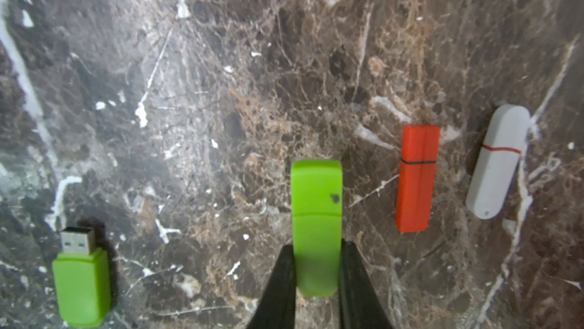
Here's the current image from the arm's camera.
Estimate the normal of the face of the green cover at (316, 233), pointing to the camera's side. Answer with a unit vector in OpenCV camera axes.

x=-0.07, y=0.45, z=-0.89

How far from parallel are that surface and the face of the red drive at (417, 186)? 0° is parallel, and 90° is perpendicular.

4 degrees

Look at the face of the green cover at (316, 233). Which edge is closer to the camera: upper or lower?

upper

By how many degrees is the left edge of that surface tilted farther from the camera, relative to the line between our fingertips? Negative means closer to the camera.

-3

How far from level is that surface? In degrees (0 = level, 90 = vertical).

4 degrees

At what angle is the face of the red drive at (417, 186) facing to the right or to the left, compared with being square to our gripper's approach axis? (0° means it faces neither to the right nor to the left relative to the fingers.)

right by 4 degrees

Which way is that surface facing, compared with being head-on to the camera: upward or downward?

down

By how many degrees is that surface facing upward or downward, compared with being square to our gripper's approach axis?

up by 13 degrees

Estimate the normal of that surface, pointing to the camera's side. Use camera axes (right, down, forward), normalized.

x=-0.06, y=0.38, z=-0.92

